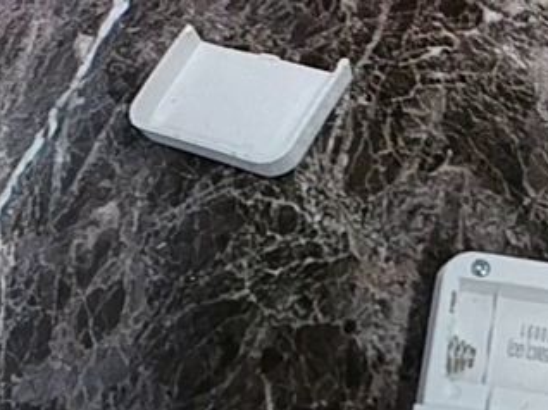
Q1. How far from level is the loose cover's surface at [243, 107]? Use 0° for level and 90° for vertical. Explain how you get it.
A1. Normal (right, down, forward): (-0.30, -0.43, -0.85)
Up: (-0.31, -0.41, -0.86)
Result: 2 deg.

